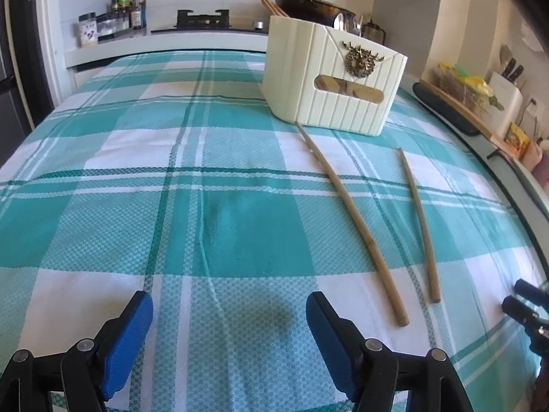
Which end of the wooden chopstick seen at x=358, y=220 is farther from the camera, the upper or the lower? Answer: upper
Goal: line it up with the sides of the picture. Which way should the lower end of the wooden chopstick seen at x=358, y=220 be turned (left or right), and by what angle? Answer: turn it 28 degrees left
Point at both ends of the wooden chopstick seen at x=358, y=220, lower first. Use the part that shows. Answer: x=405, y=326 and x=296, y=123
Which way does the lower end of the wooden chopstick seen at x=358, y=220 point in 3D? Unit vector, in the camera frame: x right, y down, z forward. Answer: (0.25, 0.72, -0.65)
